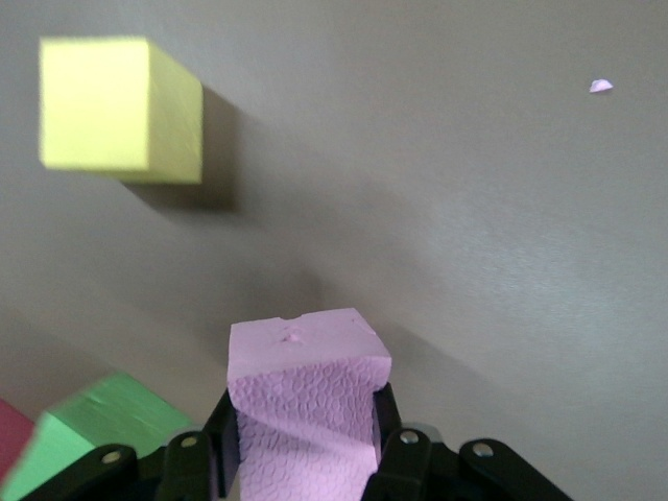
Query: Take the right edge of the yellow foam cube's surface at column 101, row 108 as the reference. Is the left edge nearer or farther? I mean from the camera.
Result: farther
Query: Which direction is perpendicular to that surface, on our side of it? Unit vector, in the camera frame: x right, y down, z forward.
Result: x=-0.14, y=0.06, z=-0.99
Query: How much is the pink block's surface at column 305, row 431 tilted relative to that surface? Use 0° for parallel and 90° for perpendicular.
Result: 20 deg
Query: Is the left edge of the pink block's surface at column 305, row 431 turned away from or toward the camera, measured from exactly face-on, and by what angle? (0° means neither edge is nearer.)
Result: 10 deg toward
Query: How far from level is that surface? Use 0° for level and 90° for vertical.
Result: 21 deg
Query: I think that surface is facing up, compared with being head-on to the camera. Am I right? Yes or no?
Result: no
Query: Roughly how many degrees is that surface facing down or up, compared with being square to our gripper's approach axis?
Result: 2 deg down
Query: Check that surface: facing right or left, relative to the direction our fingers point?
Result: right
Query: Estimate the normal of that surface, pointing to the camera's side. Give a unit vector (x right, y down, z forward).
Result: x=0.20, y=0.13, z=-0.97
